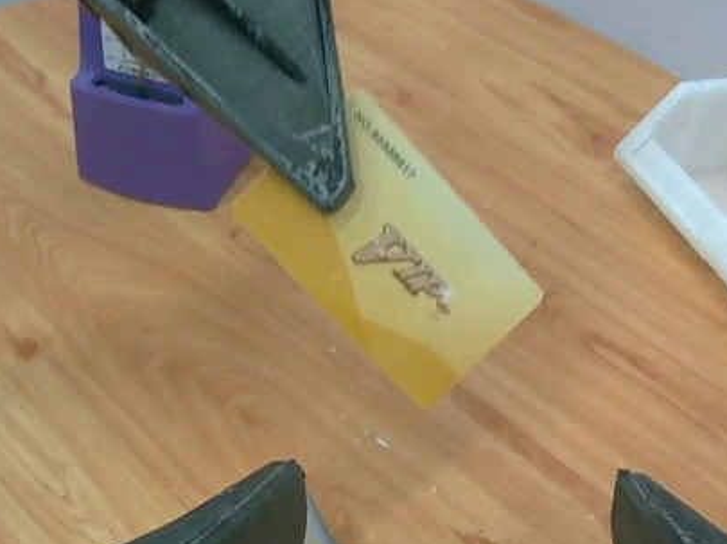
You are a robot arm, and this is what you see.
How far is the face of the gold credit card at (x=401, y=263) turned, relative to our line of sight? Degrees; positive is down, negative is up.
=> -2
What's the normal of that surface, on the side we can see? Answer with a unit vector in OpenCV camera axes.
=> x=-0.02, y=-0.03, z=-1.00
